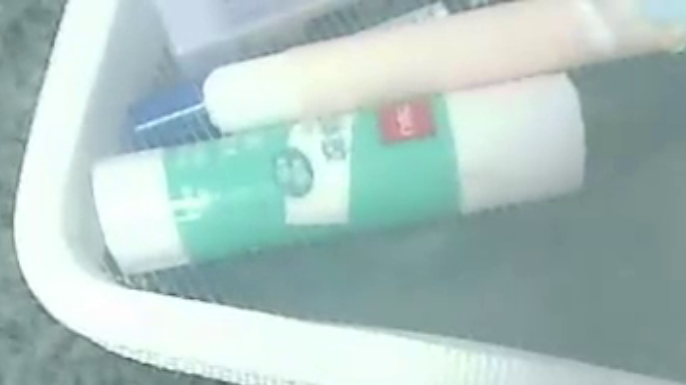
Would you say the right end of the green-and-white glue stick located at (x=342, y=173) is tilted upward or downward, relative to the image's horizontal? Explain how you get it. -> Ends: right (x=582, y=122); left (x=99, y=223)
Result: upward
